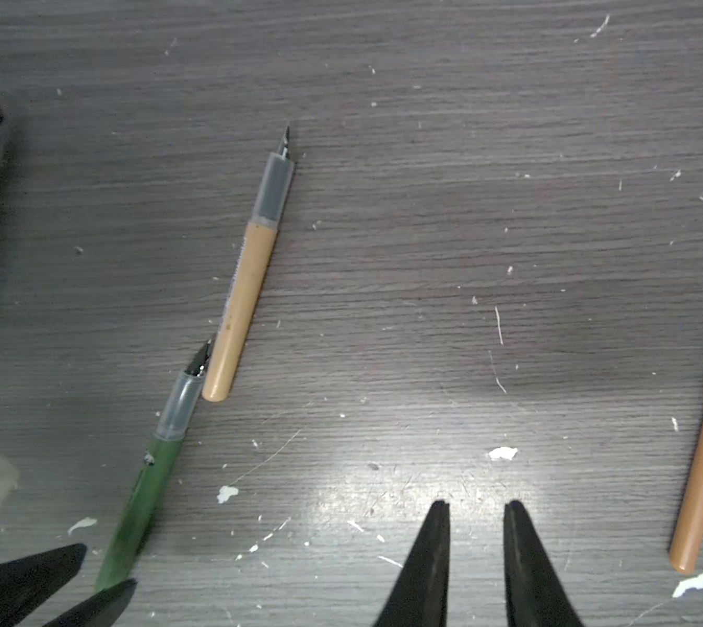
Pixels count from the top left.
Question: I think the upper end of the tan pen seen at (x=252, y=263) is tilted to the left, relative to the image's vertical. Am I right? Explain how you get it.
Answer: Ends: upper (x=290, y=128); lower (x=213, y=401)
Result: No.

